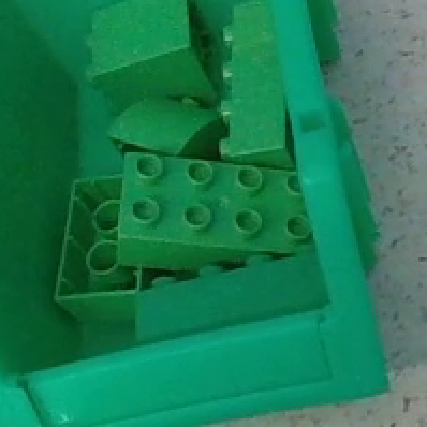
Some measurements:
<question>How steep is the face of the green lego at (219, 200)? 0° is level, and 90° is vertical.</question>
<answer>26 degrees.</answer>
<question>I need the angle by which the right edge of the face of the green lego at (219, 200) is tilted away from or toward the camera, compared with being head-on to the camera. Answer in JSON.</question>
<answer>{"direction": "away", "degrees": 6}</answer>
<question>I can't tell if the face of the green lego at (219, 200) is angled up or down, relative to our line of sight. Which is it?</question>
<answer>Up.</answer>
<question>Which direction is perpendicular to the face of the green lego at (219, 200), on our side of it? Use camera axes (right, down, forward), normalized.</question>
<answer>x=0.08, y=-0.50, z=-0.86</answer>
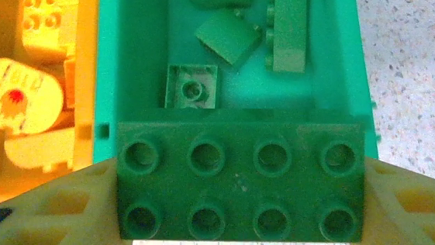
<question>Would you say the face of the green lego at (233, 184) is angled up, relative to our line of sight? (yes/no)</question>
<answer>No.</answer>
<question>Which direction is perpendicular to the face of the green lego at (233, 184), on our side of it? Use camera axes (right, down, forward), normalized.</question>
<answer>x=-0.10, y=0.25, z=-0.96</answer>
